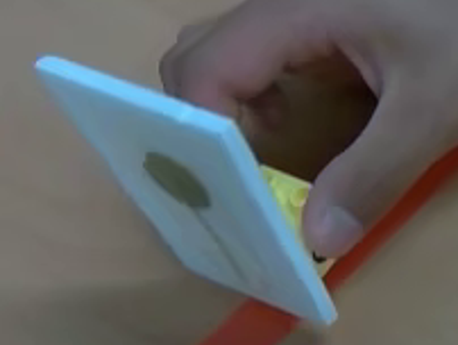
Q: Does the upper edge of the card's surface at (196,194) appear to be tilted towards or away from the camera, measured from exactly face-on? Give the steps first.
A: Normal (right, down, forward): [-0.63, 0.68, -0.39]
Result: towards
